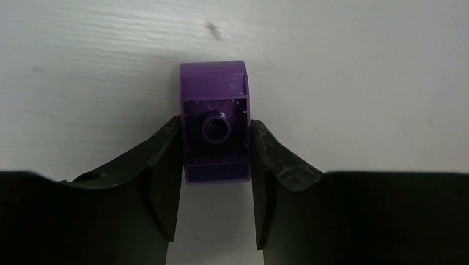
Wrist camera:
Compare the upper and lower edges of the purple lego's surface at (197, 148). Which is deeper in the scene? lower
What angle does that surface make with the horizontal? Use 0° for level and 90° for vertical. 4 deg
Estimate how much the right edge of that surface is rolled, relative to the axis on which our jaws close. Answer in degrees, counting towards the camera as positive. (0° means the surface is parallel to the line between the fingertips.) -7
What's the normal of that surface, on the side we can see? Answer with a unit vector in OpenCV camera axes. [0.13, 0.26, -0.96]
